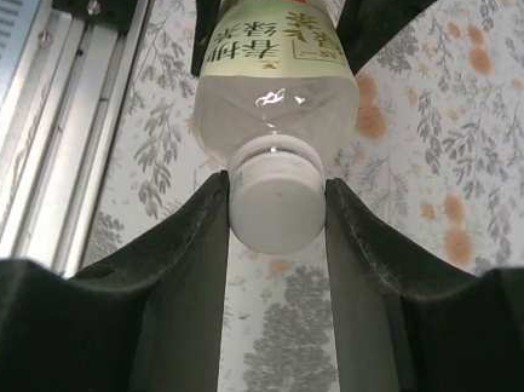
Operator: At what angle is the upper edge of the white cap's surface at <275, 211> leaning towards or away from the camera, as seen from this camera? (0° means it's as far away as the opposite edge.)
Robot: towards by 34 deg
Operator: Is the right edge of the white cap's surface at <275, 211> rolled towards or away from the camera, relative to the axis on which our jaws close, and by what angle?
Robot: away by 3 deg
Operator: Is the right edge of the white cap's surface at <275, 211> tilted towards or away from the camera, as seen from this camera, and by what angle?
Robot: away by 2 deg
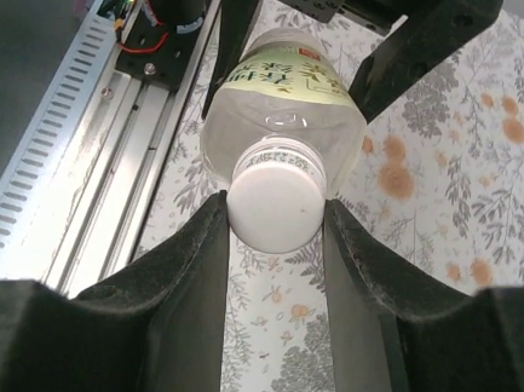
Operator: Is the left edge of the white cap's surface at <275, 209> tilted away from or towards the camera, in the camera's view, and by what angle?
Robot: away by 3 deg
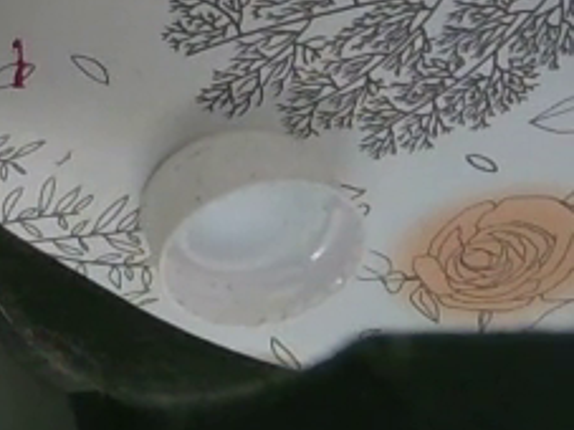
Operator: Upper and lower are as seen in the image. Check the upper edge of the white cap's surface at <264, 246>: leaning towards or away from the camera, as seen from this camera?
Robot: towards
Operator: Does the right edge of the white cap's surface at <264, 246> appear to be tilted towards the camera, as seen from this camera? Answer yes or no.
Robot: no
